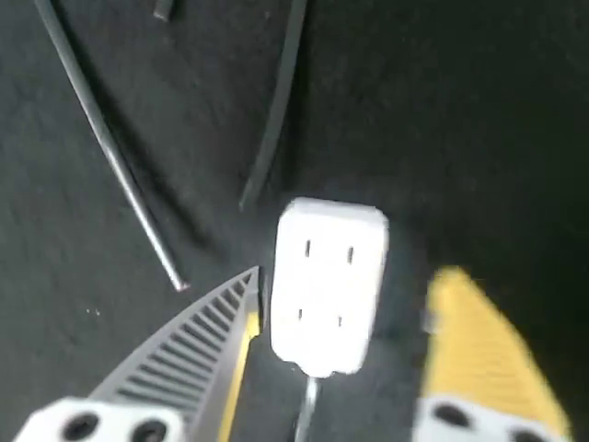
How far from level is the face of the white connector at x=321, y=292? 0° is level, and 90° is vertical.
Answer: 2°
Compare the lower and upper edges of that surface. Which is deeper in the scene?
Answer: Lower
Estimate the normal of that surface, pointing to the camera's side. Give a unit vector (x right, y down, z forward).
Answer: x=-0.16, y=0.24, z=-0.96
